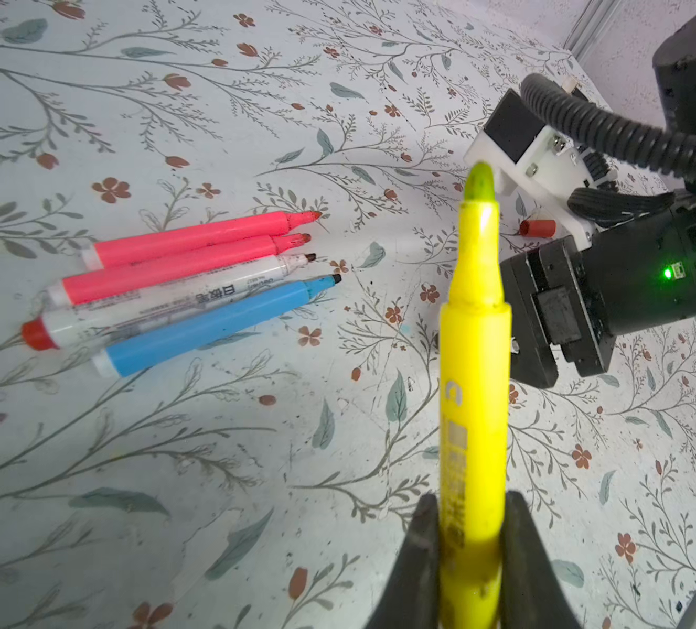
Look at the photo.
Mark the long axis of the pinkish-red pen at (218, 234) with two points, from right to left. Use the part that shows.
(321, 214) and (83, 259)

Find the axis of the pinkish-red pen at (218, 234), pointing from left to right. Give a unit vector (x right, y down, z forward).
[0.87, -0.34, 0.37]

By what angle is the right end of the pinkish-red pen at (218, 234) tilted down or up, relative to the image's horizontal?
Up by 11 degrees

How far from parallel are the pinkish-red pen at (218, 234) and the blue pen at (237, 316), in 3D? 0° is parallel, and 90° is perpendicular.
3 degrees

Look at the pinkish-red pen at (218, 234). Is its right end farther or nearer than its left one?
Farther

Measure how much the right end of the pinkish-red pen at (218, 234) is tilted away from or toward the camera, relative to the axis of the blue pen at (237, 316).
Toward the camera by 1 degree

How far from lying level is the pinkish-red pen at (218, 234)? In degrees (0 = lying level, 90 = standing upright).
1 degree

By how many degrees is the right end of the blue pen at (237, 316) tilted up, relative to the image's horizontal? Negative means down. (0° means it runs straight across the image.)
21

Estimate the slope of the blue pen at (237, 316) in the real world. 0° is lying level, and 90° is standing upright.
0 degrees

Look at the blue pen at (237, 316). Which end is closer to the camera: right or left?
The left end

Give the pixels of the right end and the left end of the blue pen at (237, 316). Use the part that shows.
(341, 277) and (97, 370)

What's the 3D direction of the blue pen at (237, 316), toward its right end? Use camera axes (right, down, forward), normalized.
[0.84, -0.39, 0.38]

